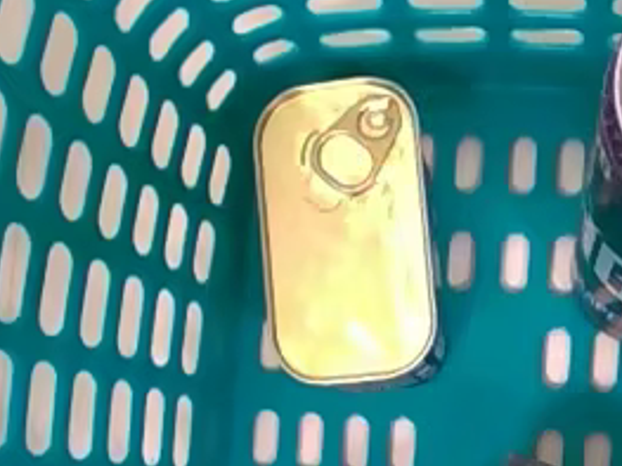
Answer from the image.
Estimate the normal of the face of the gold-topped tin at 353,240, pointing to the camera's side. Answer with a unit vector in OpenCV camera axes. x=-0.21, y=-0.28, z=-0.94
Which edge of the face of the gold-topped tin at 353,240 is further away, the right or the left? Left.
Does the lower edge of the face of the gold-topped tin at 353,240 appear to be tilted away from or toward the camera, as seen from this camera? Toward.
